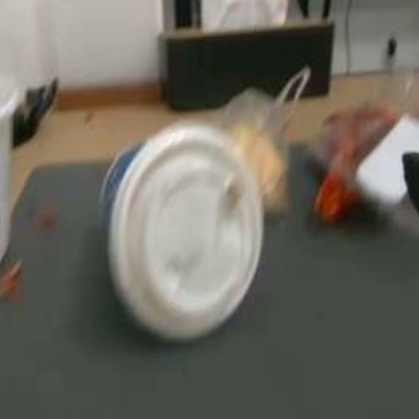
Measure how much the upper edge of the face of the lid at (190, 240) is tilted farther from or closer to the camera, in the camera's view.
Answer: 11° closer to the camera
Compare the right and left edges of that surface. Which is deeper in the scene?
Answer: the right edge
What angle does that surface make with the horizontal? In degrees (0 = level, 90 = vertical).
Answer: 78°
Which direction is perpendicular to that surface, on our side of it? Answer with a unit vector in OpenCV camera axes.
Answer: x=0.42, y=0.14, z=-0.90
